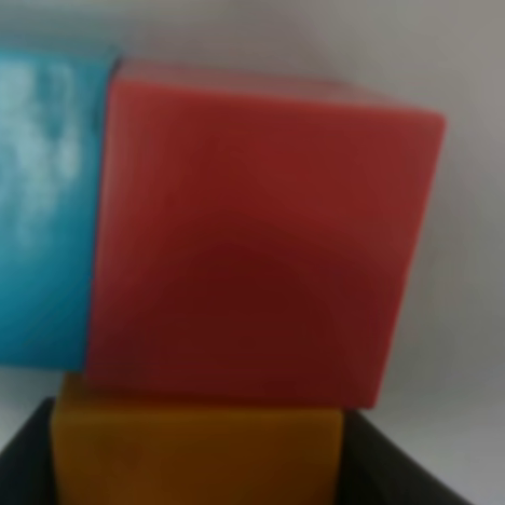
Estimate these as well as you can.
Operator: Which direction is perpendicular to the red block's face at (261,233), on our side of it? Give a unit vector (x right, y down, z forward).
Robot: x=0.15, y=0.32, z=-0.94
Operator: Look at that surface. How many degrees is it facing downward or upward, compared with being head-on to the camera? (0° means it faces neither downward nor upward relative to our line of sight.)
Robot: 17° downward
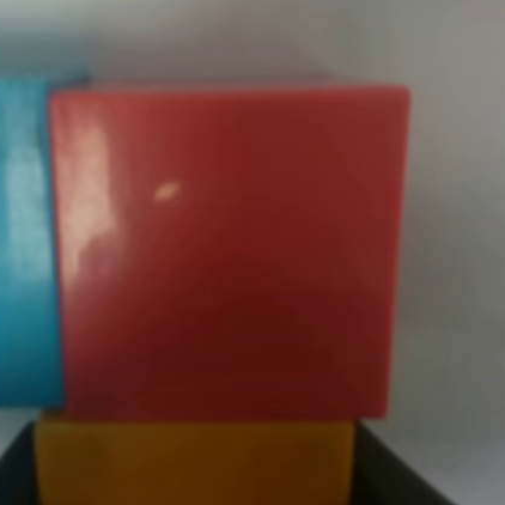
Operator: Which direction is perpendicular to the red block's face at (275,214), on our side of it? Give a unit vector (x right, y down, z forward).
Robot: x=0.03, y=0.16, z=-0.99
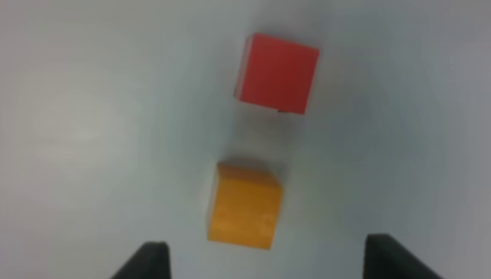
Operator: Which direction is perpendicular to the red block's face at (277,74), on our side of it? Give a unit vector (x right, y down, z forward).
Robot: x=0.12, y=0.13, z=-0.98
